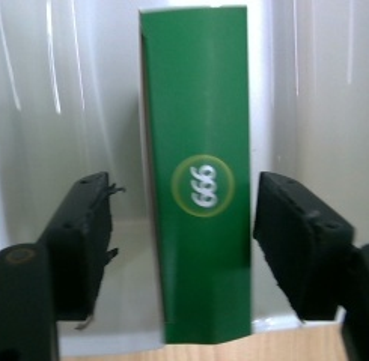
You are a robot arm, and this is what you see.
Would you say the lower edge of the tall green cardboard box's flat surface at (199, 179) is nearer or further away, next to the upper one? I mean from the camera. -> further away
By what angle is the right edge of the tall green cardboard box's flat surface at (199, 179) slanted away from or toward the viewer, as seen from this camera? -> away by 5°
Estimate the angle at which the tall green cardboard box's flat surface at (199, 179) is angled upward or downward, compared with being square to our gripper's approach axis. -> up by 7°
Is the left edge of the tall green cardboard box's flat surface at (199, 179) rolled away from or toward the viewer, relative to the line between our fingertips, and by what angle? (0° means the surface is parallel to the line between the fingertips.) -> away by 2°
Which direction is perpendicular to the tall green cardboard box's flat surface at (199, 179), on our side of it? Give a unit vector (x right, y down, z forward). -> [0.05, 0.19, -0.98]
